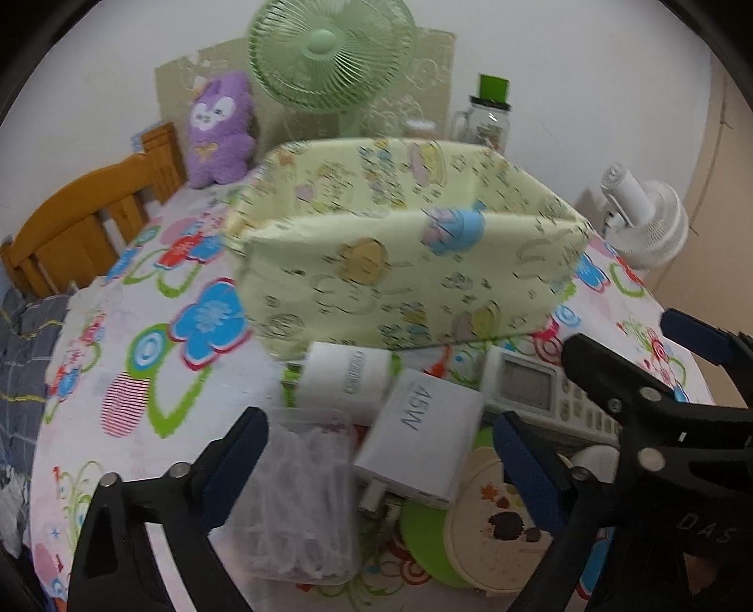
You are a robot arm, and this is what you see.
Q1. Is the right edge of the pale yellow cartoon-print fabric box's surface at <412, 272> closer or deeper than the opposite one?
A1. deeper

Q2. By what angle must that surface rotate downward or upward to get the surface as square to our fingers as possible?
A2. turn it upward by 35°

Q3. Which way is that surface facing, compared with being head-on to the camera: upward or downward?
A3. downward

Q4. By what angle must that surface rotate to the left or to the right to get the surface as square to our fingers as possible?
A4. turn it to the left by 11°

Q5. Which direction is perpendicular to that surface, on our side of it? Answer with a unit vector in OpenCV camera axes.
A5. (0.15, 0.71, -0.68)

